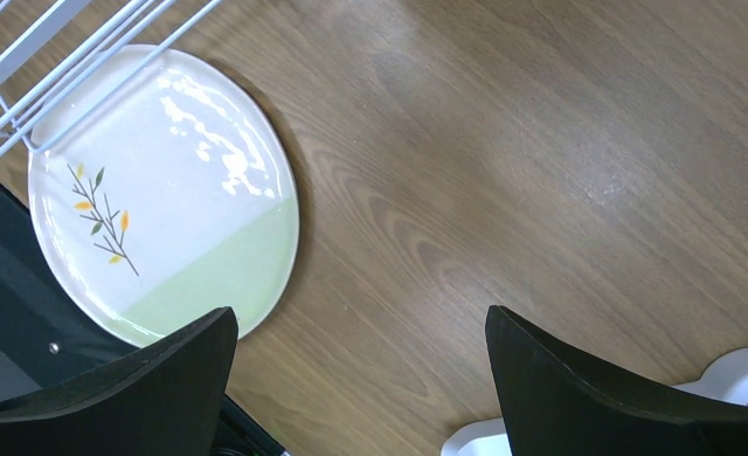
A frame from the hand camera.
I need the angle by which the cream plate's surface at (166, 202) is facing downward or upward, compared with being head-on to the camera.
9 degrees down.
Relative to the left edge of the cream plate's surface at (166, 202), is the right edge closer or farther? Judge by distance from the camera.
Closer.
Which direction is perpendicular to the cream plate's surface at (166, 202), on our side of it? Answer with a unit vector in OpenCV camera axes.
x=-0.21, y=0.17, z=-0.96
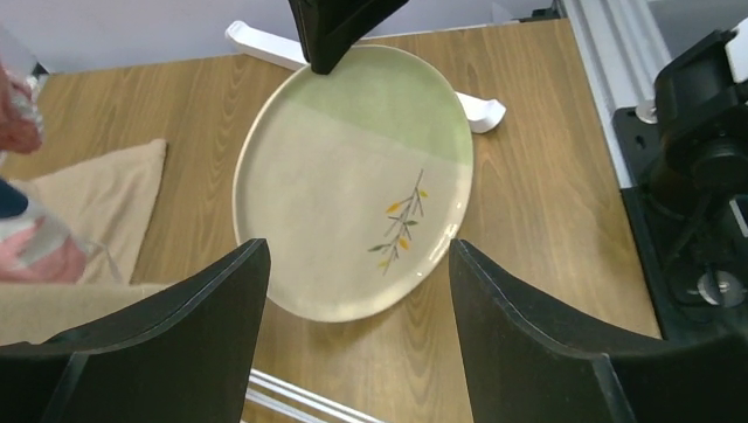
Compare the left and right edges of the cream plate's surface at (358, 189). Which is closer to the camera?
Left.
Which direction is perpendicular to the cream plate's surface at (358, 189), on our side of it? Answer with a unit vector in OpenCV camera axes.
x=0.53, y=0.30, z=-0.80
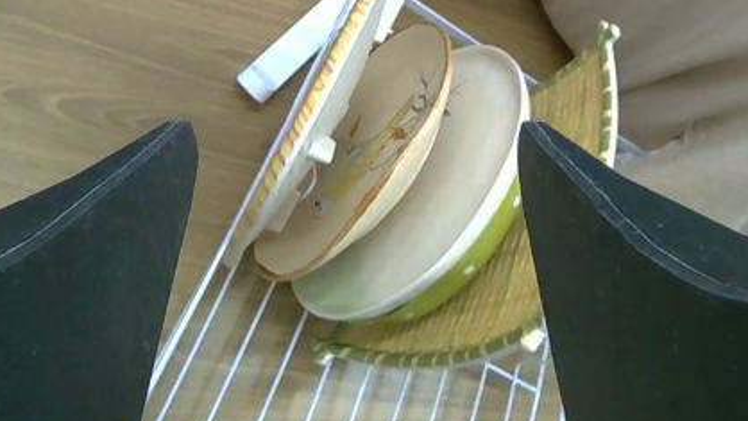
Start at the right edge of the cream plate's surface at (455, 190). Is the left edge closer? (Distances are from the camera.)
No.
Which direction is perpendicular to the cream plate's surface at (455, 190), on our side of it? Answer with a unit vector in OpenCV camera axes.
x=-0.65, y=-0.53, z=-0.55
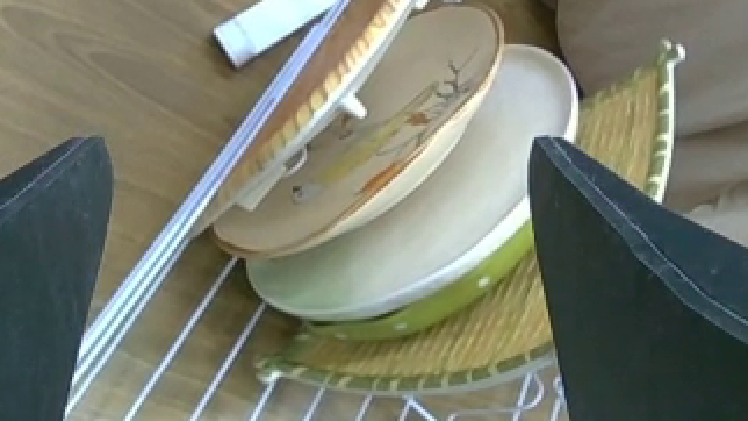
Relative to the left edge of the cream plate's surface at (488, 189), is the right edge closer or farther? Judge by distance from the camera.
Closer.
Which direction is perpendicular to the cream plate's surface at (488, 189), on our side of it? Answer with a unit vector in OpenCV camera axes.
x=-0.45, y=-0.69, z=-0.57
